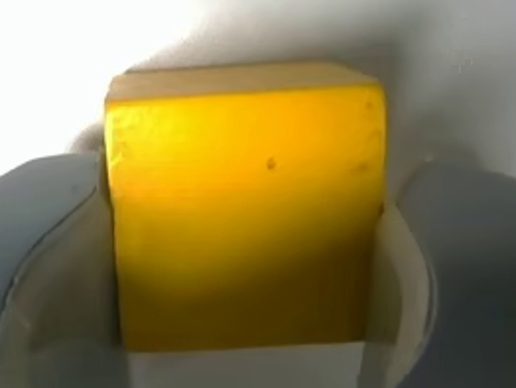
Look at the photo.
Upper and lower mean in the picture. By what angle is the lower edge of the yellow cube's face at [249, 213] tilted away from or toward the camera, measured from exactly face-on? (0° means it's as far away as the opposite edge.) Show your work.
Normal (right, down, forward): (0.08, 0.22, -0.97)
Result: away by 14°
